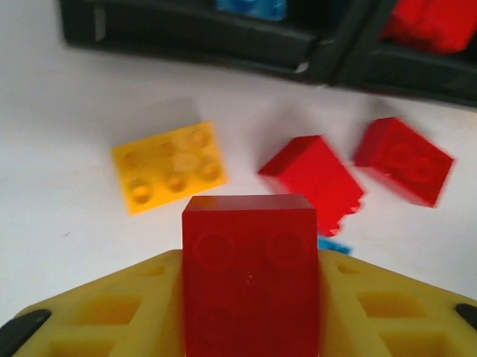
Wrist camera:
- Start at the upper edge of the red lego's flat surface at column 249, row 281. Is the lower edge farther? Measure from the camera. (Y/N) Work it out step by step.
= Normal (right, down, forward): (0.03, 0.14, -0.99)
Result: Y
